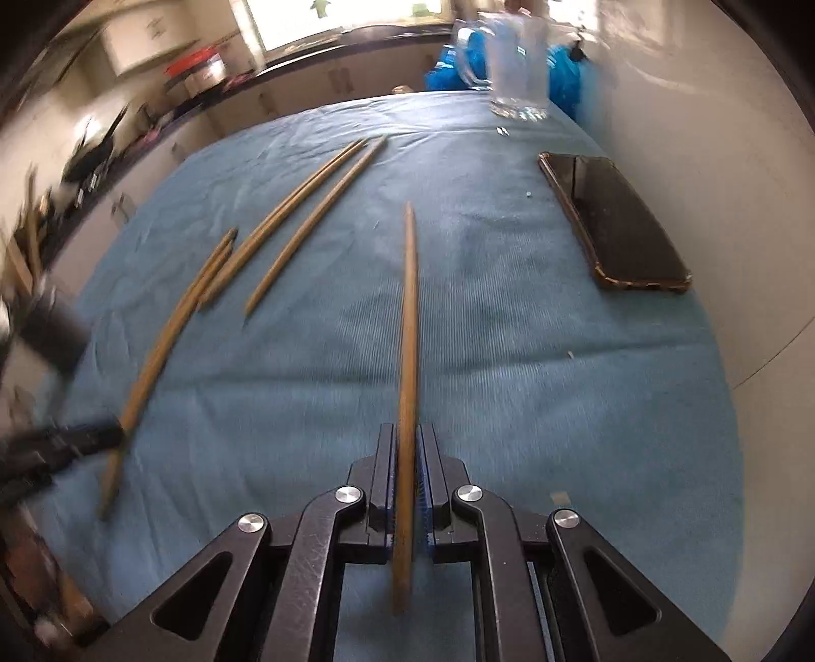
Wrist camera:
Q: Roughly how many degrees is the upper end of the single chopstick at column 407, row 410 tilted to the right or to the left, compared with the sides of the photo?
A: right by 1 deg
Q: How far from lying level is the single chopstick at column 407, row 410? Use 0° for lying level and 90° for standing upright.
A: 2 deg
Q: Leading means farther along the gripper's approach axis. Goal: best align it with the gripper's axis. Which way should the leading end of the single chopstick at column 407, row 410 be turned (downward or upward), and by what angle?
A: turn it down by 44 deg
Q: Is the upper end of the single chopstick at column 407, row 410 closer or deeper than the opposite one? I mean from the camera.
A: deeper
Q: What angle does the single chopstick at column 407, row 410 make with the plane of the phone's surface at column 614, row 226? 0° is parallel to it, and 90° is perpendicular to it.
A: 2 deg
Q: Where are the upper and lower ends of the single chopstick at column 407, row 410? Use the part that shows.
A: column 412, row 203 and column 401, row 614
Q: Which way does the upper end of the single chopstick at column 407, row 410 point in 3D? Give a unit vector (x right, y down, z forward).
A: [0.02, -0.82, 0.57]
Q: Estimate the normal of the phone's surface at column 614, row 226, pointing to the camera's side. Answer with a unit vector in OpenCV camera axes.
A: [-0.19, -0.53, -0.83]
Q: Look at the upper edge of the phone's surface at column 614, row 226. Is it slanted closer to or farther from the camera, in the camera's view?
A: farther
